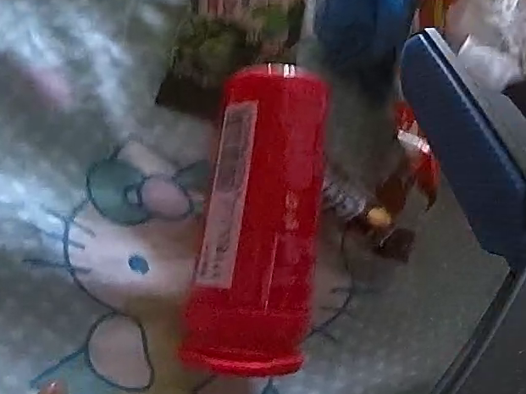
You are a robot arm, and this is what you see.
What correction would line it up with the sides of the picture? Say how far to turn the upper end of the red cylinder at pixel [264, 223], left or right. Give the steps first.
Ends: upper [282, 63]; lower [238, 378]
Result: turn it 8 degrees left

